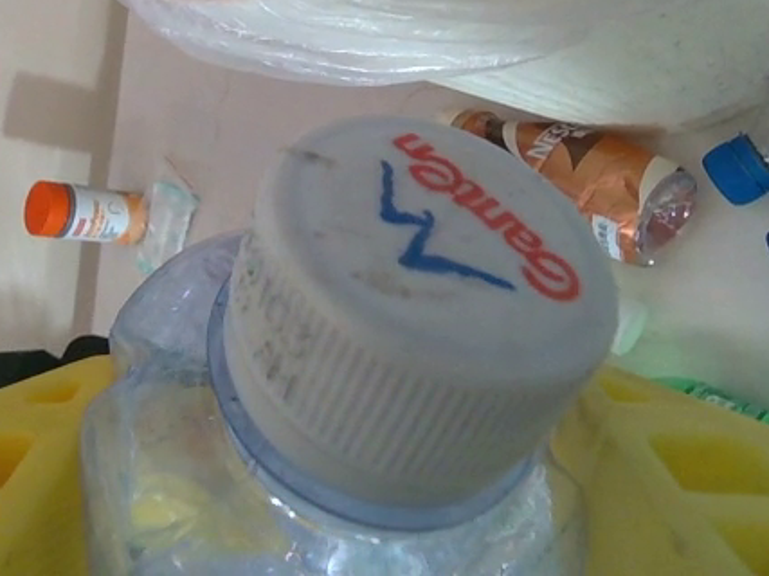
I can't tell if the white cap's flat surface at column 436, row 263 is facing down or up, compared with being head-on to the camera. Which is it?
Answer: Up.
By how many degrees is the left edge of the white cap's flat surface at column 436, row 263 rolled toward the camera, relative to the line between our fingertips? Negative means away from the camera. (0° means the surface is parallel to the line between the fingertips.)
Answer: 15
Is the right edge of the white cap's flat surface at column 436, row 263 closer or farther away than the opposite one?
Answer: Farther away.
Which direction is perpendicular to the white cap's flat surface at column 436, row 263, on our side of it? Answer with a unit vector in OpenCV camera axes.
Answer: [0.31, -0.62, -0.72]
